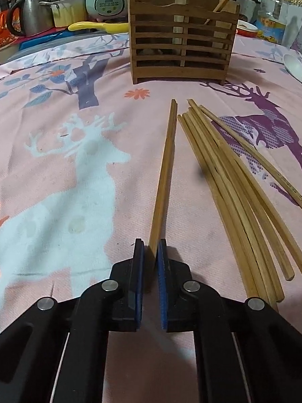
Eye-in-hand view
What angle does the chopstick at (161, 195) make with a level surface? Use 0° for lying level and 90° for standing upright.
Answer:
0°
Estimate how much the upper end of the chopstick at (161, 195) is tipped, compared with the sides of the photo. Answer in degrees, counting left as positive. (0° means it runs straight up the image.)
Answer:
-9
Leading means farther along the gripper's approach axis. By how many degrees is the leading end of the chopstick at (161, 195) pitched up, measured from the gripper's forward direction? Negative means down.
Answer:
40
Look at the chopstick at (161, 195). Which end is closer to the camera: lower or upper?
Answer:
lower
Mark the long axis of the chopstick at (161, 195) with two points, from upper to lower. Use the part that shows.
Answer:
(176, 100) and (146, 289)
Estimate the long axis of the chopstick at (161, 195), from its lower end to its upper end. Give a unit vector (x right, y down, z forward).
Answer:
(0.16, -0.84, 0.53)
